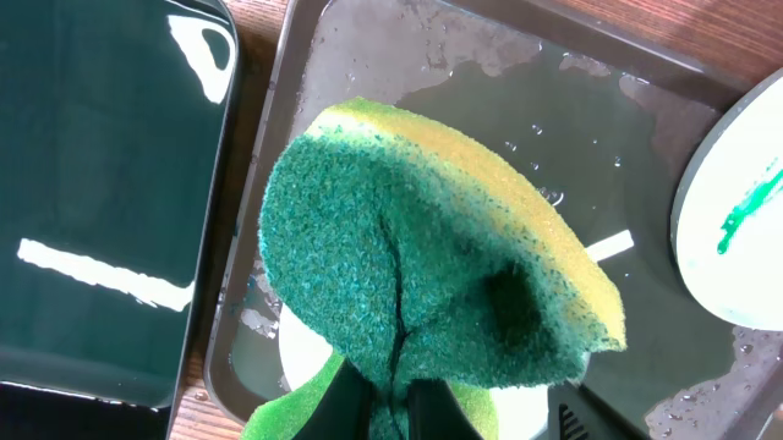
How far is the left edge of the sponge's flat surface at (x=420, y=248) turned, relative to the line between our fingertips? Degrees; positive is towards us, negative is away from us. -10
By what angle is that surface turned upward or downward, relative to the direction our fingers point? up by 19°
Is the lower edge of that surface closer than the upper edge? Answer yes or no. no
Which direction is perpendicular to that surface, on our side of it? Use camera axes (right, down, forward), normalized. [-0.17, 0.12, -0.98]
